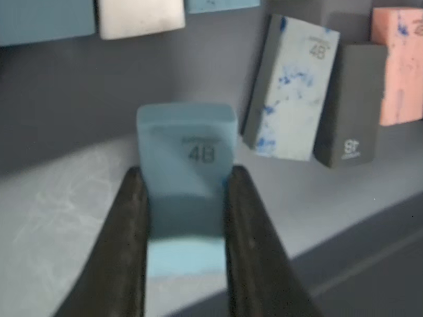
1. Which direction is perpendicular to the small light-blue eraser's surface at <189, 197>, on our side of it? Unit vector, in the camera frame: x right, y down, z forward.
x=0.12, y=0.57, z=-0.81
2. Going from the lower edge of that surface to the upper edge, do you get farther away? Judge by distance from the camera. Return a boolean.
False
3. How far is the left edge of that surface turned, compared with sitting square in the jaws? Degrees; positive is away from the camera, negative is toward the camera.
-3
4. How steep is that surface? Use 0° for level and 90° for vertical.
20 deg
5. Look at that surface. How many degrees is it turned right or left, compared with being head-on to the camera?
Right by 5 deg
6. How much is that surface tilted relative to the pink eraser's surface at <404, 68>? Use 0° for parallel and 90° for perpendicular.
20 deg
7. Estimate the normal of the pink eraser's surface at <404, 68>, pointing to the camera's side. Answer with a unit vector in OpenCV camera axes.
x=0.44, y=0.45, z=-0.78
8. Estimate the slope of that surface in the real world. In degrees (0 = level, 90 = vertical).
1 deg
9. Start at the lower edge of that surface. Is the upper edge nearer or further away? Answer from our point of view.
Nearer
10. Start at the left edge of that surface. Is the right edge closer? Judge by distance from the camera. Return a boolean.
False
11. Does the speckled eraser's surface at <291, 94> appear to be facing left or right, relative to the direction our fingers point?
Right
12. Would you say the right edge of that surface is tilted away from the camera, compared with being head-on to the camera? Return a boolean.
True
